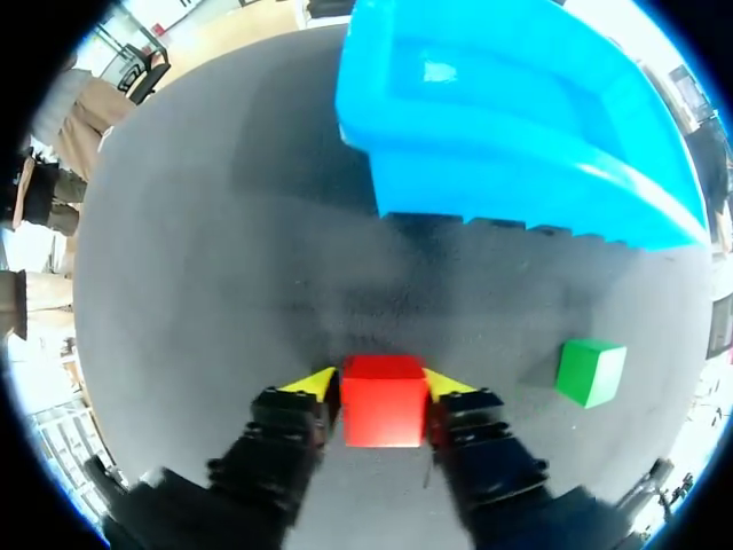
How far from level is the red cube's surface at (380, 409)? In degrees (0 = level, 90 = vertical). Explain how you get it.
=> Normal (right, down, forward): (-0.08, -0.09, -0.99)
Up: (-0.08, -0.07, -0.99)
Result: 1°
